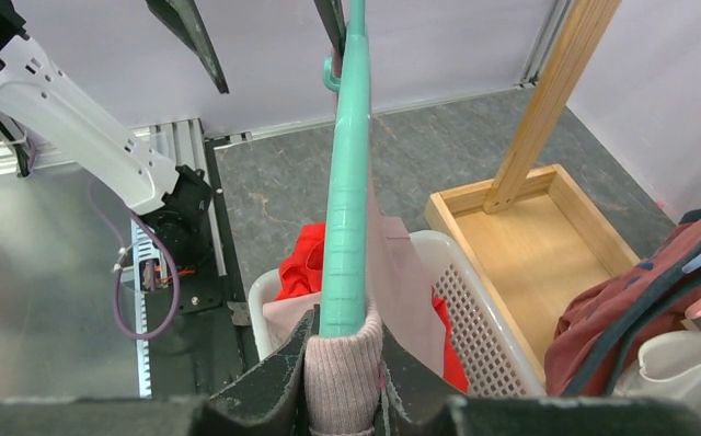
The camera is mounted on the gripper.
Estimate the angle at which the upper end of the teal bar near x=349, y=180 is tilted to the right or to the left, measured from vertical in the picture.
To the right by 4 deg
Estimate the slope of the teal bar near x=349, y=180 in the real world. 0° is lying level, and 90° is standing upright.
2 deg
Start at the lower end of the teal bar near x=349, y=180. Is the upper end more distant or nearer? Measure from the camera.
More distant
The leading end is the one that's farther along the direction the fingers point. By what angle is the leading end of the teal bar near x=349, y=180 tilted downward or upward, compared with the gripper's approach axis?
Upward by 5 deg
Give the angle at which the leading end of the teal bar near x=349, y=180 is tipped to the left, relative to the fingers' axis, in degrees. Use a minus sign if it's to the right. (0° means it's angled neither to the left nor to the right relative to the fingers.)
-3
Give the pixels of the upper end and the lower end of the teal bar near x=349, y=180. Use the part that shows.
x=361, y=0 and x=339, y=337
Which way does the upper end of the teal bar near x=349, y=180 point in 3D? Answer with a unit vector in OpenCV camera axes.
[0.04, -0.74, 0.67]
